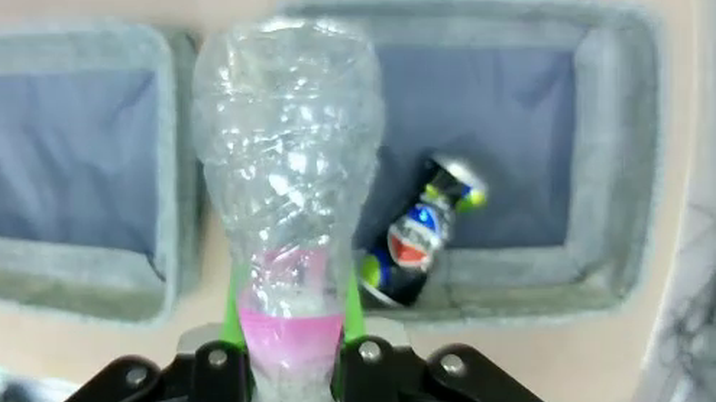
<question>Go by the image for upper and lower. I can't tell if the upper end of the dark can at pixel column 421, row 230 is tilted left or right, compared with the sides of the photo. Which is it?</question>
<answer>Right</answer>
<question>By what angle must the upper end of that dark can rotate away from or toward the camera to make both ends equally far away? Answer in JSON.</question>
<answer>{"turn": "away", "degrees": 6}</answer>
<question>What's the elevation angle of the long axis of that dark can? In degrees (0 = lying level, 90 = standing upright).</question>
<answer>3°</answer>
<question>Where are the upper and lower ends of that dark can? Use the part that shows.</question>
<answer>column 466, row 162 and column 374, row 296</answer>
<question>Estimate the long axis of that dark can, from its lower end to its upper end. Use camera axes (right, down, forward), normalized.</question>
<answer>(0.55, -0.82, -0.13)</answer>
